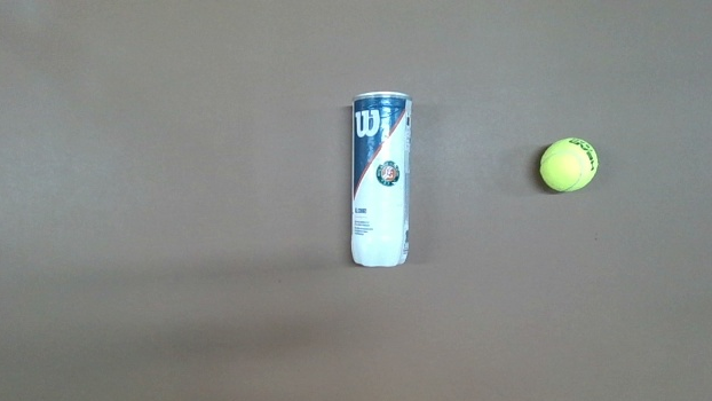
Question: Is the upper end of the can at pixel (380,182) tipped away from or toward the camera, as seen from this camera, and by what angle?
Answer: Away by 3 deg.

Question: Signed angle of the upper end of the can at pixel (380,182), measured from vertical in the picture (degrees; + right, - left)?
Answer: 1

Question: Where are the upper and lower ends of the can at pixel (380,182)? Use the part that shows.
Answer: (382,92) and (378,266)

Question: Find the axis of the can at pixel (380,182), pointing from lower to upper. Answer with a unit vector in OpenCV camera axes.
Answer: x=0.01, y=-1.00, z=0.00

